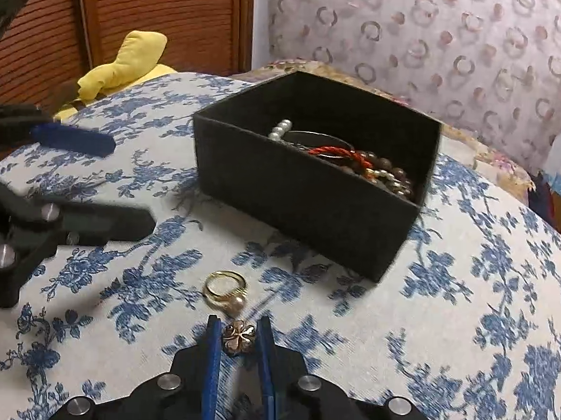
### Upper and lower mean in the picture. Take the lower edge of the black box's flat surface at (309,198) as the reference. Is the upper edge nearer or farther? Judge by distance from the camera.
nearer

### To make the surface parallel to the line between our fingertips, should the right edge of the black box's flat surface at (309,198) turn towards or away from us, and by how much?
turn it 37° away from us

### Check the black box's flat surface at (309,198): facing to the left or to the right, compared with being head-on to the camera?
to the left

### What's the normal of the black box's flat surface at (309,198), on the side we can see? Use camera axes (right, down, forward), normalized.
(-0.53, 0.55, -0.65)

